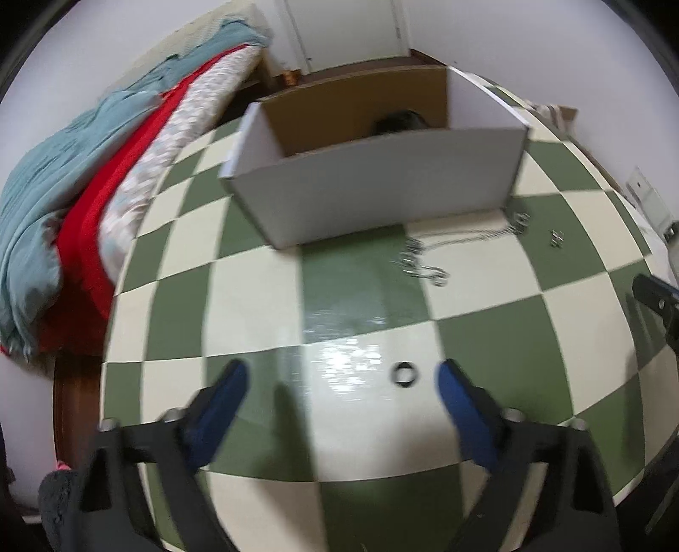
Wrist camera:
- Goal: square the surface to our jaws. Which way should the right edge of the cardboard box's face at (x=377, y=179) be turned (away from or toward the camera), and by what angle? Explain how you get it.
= Normal (right, down, forward): (0.10, 0.86, -0.50)
Line between the fingertips: (1.00, 0.01, 0.00)
Result: turn it toward the camera by 6°
